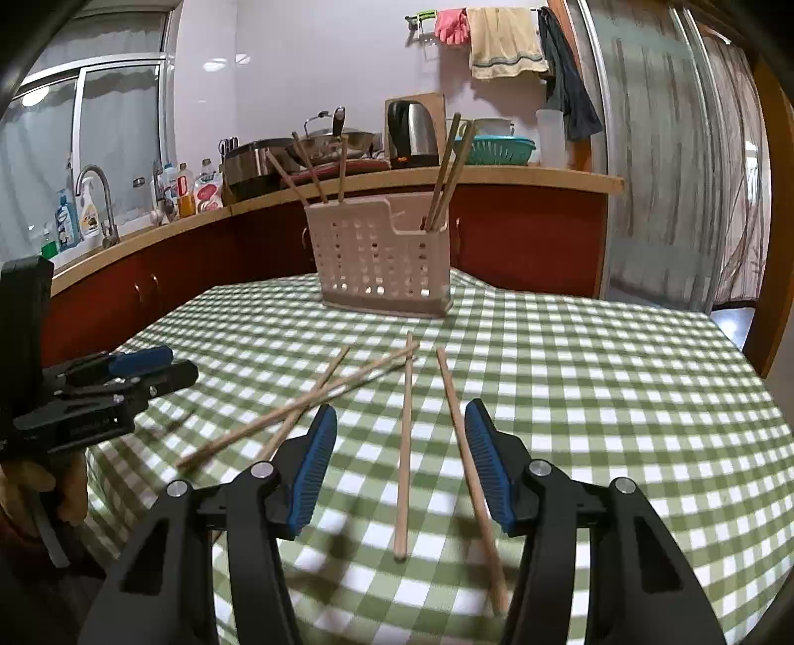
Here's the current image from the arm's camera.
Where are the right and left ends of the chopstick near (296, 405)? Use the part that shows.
(418, 342) and (176, 464)
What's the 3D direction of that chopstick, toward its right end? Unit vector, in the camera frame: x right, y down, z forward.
x=0.78, y=-0.36, z=0.51
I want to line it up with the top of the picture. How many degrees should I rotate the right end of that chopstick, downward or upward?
Turn it 27° down.
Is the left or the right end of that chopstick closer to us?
Left.
